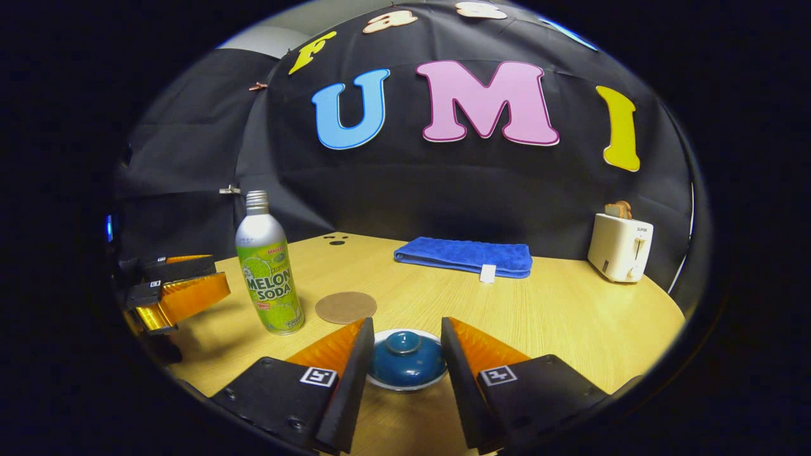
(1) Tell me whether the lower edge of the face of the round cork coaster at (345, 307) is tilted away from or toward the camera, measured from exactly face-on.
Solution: toward
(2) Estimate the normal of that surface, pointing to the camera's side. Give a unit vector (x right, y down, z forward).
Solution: (0.01, -0.99, -0.16)
